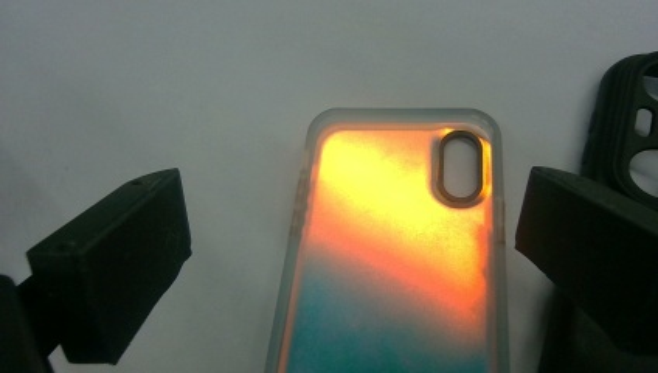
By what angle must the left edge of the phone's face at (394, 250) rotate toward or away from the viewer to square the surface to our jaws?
turn it 10° toward the viewer
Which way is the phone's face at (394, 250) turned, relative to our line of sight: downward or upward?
upward
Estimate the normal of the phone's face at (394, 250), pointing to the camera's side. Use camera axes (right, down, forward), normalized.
[-0.17, -0.38, -0.91]
